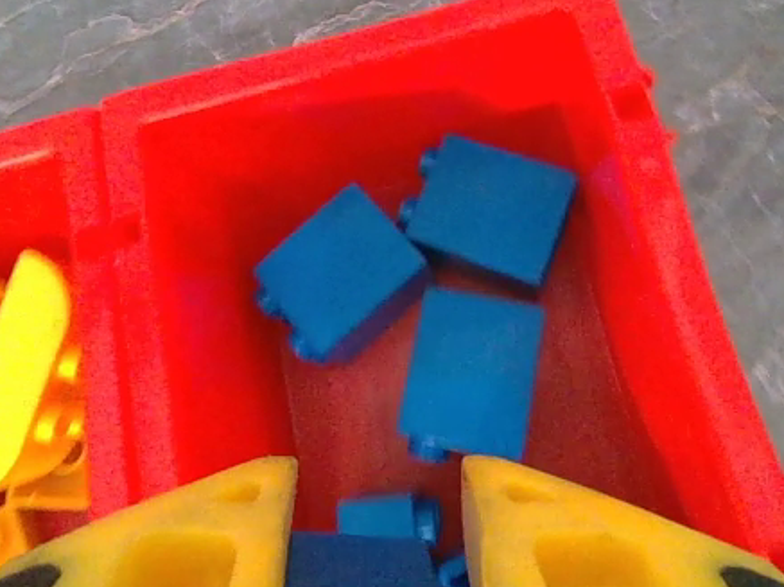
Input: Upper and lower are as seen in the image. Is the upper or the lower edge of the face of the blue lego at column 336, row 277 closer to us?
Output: lower
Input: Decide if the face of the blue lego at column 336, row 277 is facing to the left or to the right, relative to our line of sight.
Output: left
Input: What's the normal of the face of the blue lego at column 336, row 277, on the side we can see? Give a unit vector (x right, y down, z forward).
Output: [-0.19, -0.16, -0.97]
